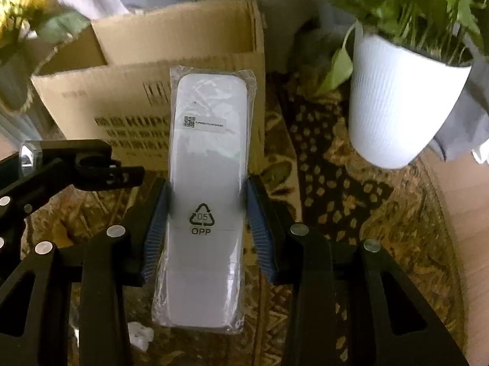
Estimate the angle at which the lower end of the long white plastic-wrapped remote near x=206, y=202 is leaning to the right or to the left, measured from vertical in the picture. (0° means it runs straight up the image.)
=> 3 degrees left
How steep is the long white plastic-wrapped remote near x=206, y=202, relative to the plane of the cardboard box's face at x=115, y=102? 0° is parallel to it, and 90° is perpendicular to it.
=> 66 degrees
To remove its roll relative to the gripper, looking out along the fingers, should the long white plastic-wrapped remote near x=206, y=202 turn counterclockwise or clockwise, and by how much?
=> Turn it 3 degrees CCW
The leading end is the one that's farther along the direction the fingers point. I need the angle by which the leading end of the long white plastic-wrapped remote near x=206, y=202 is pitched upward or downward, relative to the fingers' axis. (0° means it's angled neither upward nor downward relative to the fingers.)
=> 54 degrees up
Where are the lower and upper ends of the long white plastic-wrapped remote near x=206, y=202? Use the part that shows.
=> x=200, y=328 and x=212, y=73
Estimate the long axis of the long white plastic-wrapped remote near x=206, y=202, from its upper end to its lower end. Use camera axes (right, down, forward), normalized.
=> (-0.01, 0.99, -0.12)
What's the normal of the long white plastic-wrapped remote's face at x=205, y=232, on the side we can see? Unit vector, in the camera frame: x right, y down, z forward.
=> (0.07, -0.12, -0.99)
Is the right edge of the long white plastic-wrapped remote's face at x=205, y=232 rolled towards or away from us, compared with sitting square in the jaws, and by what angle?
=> 5 degrees towards
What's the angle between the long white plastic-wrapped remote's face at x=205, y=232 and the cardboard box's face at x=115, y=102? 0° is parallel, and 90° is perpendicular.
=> 67 degrees
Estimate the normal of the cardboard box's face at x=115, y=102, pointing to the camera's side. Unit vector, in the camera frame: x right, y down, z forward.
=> (-0.04, 0.86, -0.51)
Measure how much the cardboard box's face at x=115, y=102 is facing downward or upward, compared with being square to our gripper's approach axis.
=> 30 degrees down
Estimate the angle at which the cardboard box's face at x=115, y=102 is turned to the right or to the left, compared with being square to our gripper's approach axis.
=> 9 degrees left
